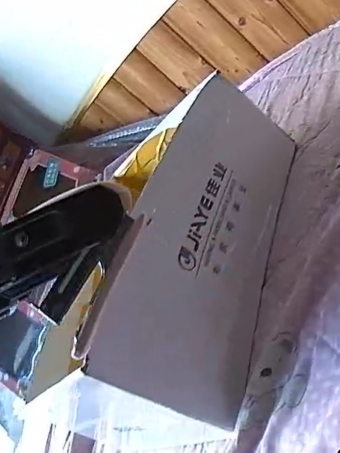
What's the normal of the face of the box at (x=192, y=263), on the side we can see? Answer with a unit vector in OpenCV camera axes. (0.50, -0.40, -0.76)
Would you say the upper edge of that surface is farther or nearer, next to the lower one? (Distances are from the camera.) farther
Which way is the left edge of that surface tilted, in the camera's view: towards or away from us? towards
